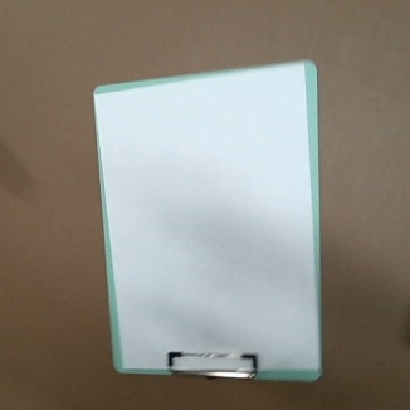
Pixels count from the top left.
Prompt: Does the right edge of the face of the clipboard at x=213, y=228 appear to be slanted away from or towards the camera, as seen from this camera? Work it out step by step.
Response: Normal (right, down, forward): (-0.19, 0.04, -0.98)
Result: towards the camera

